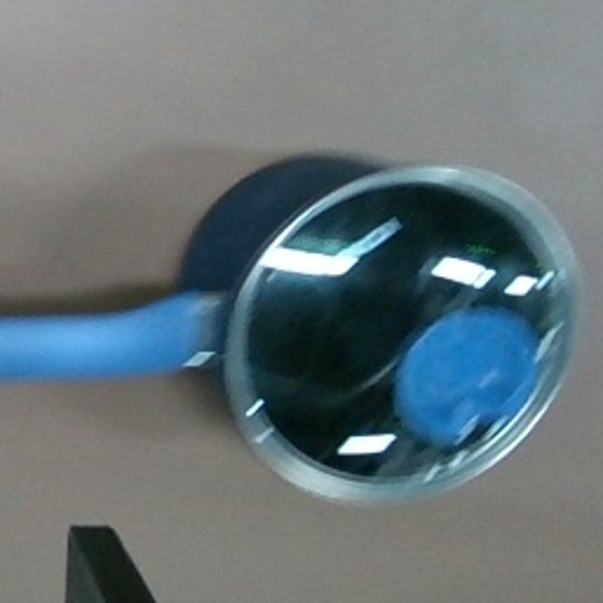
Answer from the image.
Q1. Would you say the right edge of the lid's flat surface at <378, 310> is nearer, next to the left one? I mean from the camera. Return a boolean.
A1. false

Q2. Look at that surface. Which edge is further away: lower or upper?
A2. lower

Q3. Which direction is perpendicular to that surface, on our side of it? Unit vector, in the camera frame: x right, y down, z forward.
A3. (0.41, 0.26, -0.87)

